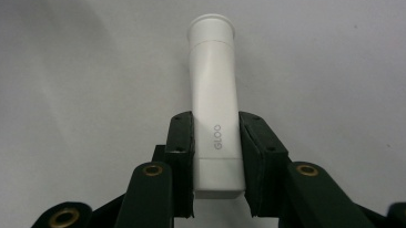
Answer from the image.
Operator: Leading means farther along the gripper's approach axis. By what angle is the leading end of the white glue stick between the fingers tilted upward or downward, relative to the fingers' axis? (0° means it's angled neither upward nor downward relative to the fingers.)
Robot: Upward by 48 deg.
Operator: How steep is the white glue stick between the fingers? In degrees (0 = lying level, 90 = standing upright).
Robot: 2 deg.
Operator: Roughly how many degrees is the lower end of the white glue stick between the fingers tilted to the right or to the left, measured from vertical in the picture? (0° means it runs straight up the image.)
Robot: To the right by 3 deg.
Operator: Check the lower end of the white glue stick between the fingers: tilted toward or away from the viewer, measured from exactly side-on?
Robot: Toward the viewer.
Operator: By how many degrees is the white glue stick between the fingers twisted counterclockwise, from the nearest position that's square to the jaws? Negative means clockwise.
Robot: 1
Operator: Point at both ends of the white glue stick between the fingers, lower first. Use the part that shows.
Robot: 219,198 and 210,14
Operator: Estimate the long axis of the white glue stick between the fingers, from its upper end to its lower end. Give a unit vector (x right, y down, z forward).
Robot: (0.02, 0.91, -0.42)
